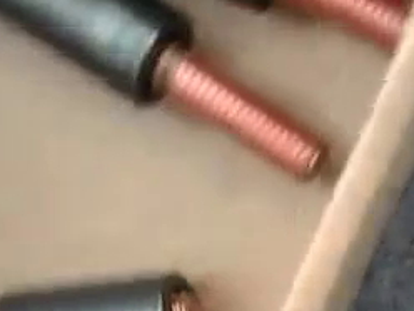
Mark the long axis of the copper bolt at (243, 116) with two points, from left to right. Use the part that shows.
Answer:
(158, 61) and (321, 165)
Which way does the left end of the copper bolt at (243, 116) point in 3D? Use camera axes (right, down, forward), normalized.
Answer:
x=-0.84, y=-0.49, z=0.21
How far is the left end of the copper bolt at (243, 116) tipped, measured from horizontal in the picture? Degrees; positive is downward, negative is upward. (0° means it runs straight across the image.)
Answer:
-33
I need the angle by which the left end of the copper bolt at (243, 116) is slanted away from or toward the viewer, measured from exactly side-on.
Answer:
Away from the viewer by 11 degrees.
